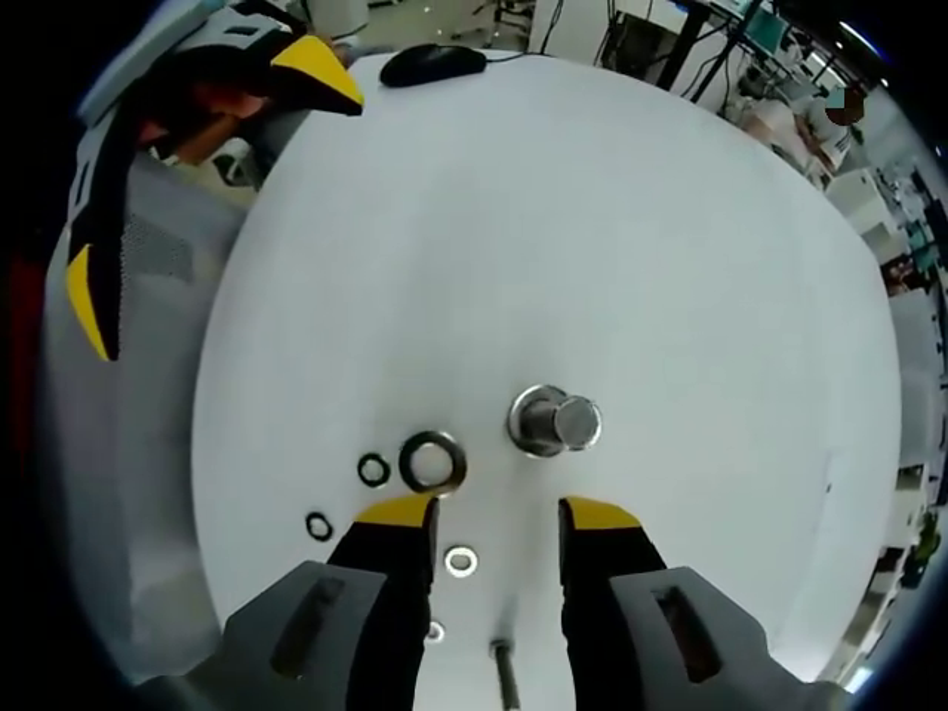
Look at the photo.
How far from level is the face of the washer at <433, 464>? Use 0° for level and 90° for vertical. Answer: 0 deg
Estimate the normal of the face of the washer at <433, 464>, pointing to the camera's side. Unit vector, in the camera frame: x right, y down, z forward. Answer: [0.00, -0.20, -0.98]
